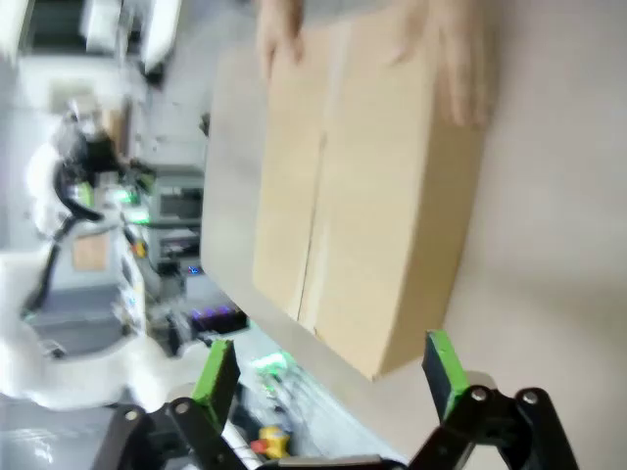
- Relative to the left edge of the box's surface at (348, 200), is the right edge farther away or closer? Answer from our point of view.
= Closer
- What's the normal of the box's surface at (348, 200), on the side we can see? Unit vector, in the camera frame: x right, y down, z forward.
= x=-0.79, y=0.07, z=-0.61
